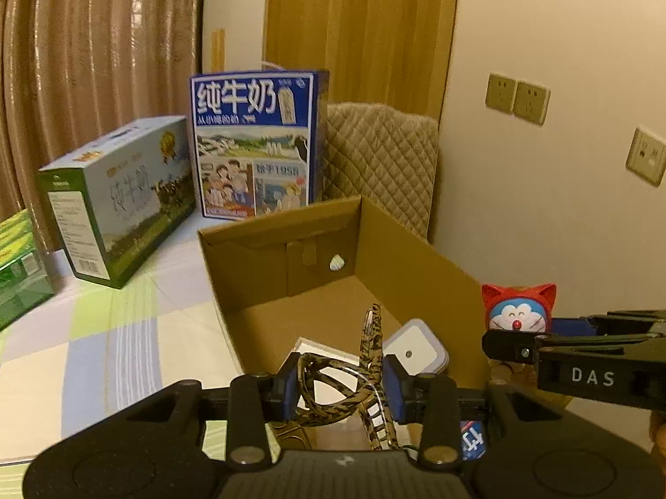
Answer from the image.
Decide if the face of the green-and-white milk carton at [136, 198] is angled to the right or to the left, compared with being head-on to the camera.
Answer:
right
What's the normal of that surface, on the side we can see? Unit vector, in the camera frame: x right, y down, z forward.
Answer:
(0.98, 0.13, -0.11)
